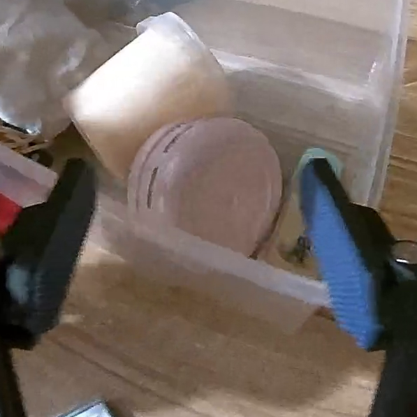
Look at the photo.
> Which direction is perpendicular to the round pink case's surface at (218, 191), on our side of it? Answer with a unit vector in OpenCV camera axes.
x=0.58, y=0.11, z=-0.80
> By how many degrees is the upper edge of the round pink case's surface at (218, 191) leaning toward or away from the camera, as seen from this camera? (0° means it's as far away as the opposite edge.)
5° toward the camera
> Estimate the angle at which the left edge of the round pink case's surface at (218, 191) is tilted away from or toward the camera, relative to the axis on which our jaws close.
34° toward the camera
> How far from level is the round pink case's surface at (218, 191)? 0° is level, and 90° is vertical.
51°
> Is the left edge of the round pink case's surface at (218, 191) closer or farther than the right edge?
Closer
